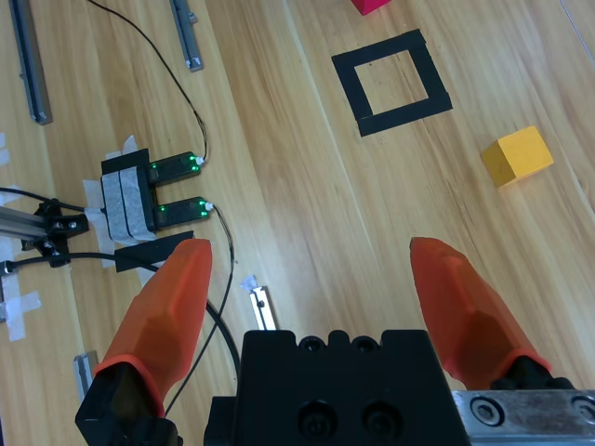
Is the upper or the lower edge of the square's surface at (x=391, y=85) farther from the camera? the upper edge
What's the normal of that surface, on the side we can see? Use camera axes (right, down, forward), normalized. (-0.08, -0.18, -0.98)
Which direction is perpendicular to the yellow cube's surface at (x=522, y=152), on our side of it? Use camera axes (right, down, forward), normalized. (-0.09, -0.17, -0.98)
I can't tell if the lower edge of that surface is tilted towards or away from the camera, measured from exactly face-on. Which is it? towards the camera
